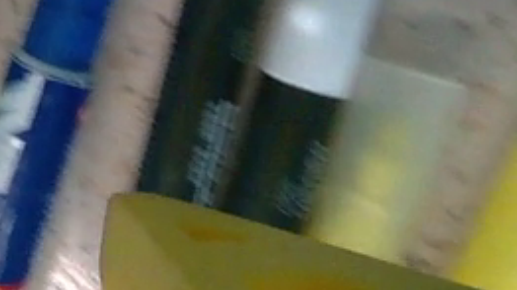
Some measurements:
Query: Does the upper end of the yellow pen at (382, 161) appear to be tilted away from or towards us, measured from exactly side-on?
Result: Towards
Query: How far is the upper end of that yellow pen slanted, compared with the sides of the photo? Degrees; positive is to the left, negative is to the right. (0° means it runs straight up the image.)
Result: -21
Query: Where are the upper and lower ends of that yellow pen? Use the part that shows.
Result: (416, 70) and (348, 253)
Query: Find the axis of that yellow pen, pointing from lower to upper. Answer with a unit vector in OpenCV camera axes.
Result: x=0.33, y=-0.90, z=-0.28
